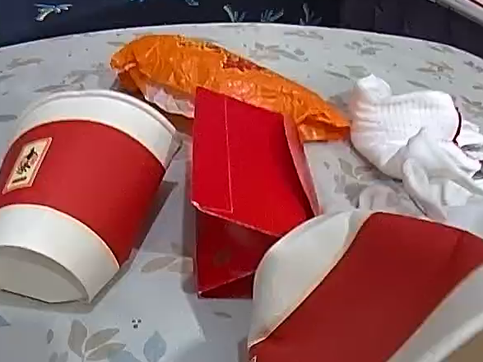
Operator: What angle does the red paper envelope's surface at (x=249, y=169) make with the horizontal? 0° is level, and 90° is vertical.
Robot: 16°
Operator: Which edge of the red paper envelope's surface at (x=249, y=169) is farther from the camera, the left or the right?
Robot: right
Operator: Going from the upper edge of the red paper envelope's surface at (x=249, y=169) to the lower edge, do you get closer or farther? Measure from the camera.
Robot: closer
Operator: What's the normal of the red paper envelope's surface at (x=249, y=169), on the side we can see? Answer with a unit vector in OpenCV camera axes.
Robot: (0.37, -0.74, -0.56)
